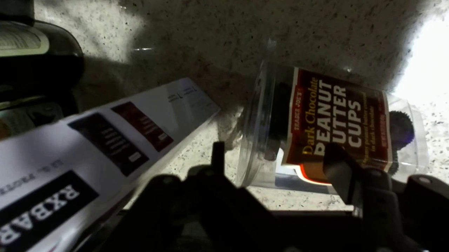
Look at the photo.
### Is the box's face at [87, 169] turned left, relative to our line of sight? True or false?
False.

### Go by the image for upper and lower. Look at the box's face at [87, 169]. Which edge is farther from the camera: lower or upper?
Upper.

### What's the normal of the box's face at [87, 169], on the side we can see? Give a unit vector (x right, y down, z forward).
x=0.61, y=-0.67, z=-0.42

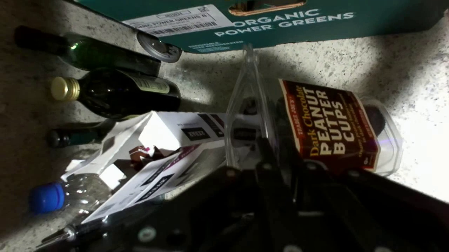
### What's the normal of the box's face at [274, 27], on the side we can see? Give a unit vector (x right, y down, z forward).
x=0.00, y=1.00, z=0.05

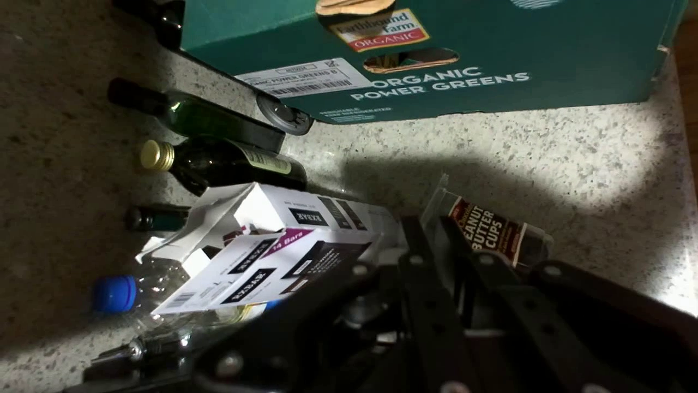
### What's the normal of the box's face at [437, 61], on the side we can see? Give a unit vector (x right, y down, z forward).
x=-0.07, y=0.99, z=-0.08

